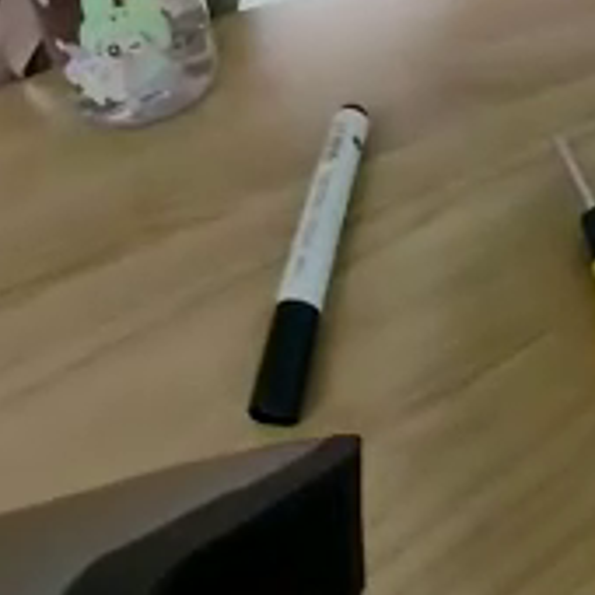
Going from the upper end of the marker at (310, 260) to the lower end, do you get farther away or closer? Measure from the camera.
closer
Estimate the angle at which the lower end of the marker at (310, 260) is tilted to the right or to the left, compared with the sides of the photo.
left by 15°
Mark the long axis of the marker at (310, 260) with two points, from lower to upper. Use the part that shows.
(270, 423) and (356, 105)
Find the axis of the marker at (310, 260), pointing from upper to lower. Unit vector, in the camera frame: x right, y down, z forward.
[-0.22, 0.85, -0.47]
